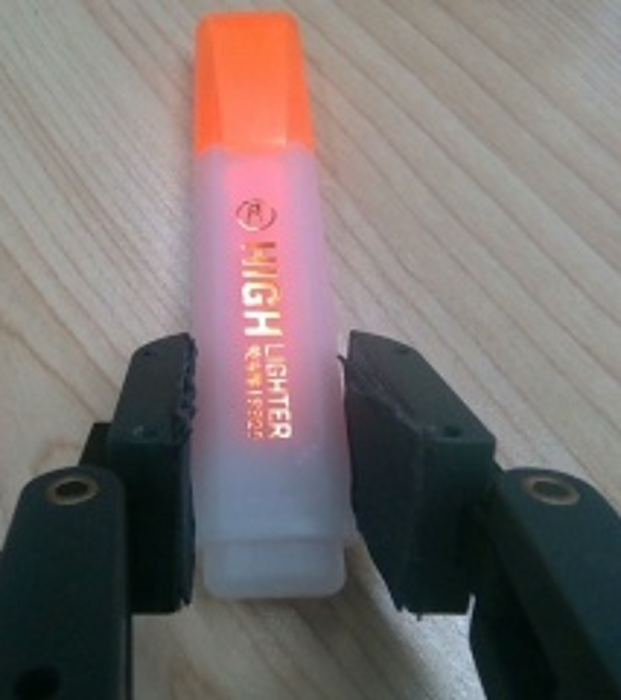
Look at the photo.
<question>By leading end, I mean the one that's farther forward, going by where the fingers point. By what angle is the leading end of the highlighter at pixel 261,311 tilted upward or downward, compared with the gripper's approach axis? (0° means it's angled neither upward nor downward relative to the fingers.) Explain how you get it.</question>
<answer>Ends: upper 245,13; lower 275,597
Axis, lower to upper (right, down, forward): x=-0.07, y=-0.93, z=0.36
Fingers: x=-0.15, y=-0.31, z=0.94
Result: 50 degrees upward.</answer>
